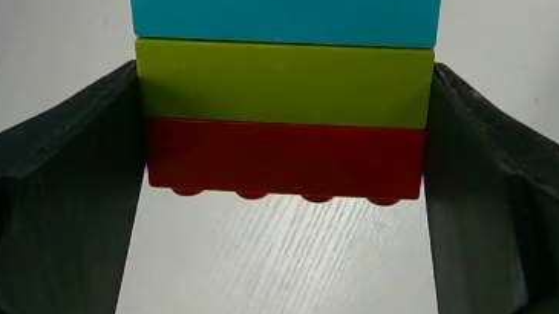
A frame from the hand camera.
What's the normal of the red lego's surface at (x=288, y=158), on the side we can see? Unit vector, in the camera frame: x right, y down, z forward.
x=-0.10, y=0.56, z=-0.82
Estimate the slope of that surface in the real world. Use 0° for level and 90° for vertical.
37°
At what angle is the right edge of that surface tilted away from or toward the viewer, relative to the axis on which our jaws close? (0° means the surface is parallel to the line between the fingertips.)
toward by 4°
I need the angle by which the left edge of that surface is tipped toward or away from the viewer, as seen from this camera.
away by 6°
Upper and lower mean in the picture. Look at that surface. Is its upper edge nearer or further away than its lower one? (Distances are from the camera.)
nearer
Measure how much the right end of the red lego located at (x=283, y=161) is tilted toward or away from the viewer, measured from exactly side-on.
toward by 5°
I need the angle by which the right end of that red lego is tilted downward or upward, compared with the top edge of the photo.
down by 2°
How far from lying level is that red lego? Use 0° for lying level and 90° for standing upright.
19°
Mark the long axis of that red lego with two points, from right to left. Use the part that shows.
(x=424, y=166) and (x=141, y=155)
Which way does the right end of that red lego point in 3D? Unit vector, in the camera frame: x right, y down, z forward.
x=0.99, y=0.04, z=-0.10
